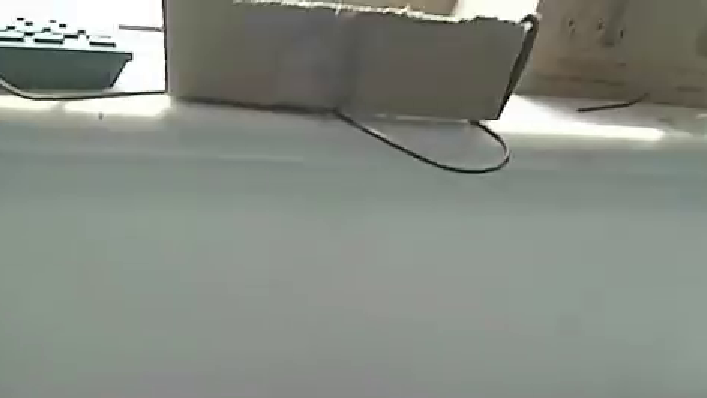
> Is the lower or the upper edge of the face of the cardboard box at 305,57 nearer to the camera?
upper
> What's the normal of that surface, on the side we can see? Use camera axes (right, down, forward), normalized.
[-0.01, 0.57, -0.82]
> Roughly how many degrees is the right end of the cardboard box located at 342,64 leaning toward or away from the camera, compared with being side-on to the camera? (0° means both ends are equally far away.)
2° away
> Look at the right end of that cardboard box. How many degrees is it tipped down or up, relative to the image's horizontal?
1° down
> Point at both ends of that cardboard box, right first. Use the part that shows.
527,68 and 166,59
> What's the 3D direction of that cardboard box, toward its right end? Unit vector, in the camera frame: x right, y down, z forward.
[1.00, 0.06, 0.06]
